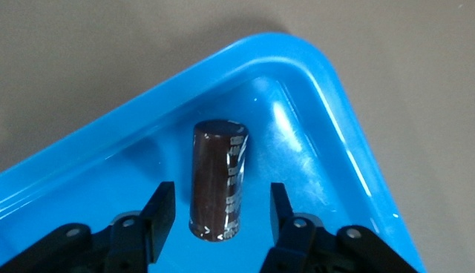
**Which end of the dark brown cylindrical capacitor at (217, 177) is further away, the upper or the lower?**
Lower.

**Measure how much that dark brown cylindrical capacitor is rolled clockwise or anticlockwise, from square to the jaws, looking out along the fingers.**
7 deg clockwise.

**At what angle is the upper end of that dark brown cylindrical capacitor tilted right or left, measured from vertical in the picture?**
6 deg right.

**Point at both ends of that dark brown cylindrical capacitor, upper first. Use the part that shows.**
(223, 120) and (211, 240)

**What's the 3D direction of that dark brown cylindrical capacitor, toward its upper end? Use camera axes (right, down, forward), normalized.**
x=0.11, y=-0.93, z=-0.36

